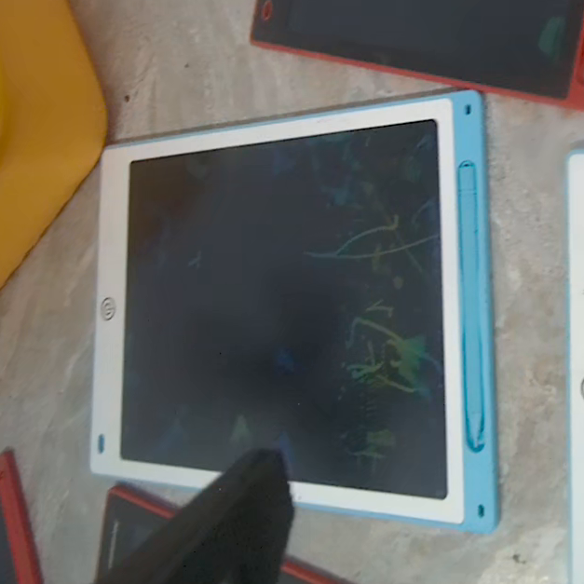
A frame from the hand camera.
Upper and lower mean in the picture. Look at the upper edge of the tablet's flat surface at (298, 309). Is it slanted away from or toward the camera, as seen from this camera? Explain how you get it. Normal (right, down, forward): [-0.72, 0.10, -0.68]
Result: toward the camera
